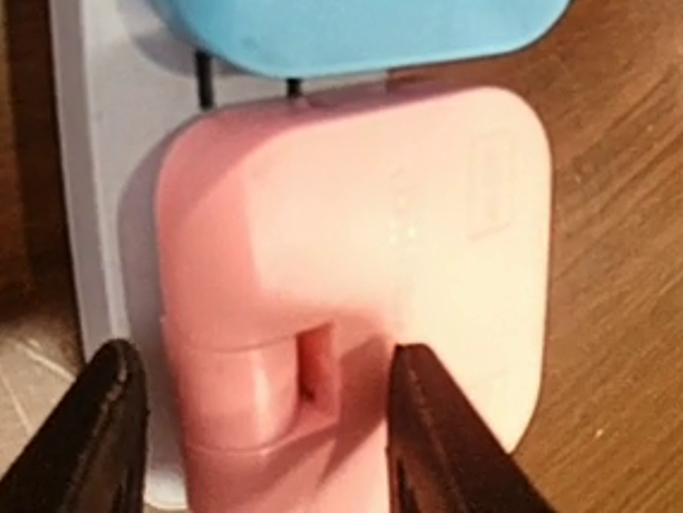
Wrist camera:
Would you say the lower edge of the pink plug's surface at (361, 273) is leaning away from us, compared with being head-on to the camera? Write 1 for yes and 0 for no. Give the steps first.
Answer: Normal (right, down, forward): x=0.52, y=0.29, z=-0.81
Result: 1
